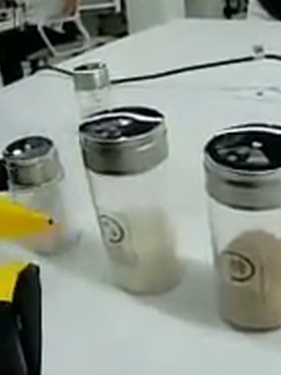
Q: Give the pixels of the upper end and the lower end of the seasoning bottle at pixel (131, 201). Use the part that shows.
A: (121, 108) and (146, 293)
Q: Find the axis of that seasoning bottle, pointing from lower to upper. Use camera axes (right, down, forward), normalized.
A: [-0.09, -0.87, -0.48]
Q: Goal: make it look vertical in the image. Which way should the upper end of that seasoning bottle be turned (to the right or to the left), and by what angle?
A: turn it right by 8°
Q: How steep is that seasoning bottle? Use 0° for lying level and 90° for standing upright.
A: 86°
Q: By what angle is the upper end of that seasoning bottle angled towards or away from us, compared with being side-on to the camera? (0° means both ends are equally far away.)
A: towards by 32°
